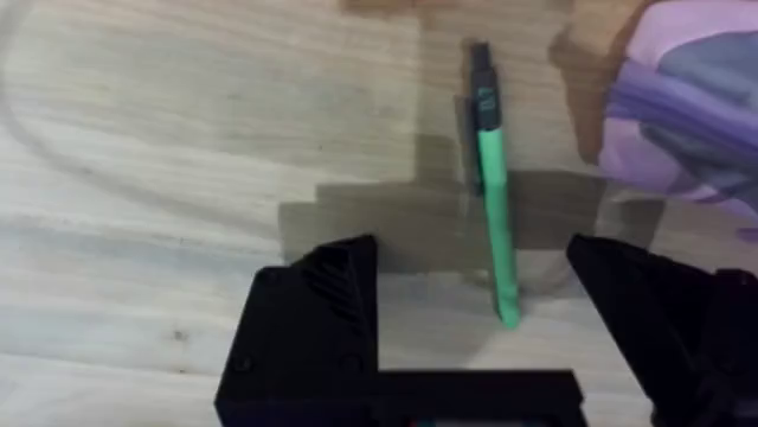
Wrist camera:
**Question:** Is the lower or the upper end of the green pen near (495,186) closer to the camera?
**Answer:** Upper.

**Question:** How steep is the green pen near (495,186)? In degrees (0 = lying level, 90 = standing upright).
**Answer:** 1 degree.

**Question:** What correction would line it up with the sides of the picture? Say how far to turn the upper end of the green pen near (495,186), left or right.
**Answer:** Turn it 7 degrees right.

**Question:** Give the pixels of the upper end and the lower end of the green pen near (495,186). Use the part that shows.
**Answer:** (478,42) and (511,326)

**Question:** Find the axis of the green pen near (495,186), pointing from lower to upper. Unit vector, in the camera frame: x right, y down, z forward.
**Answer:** x=-0.24, y=-0.84, z=-0.48

